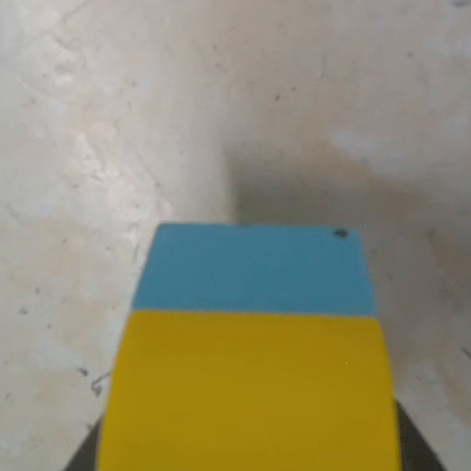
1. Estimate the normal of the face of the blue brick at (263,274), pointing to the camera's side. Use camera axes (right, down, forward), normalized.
x=0.00, y=-0.74, z=-0.68
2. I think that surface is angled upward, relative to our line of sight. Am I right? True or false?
True
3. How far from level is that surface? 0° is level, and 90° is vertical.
82°
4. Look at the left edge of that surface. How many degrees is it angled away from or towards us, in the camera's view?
2° towards
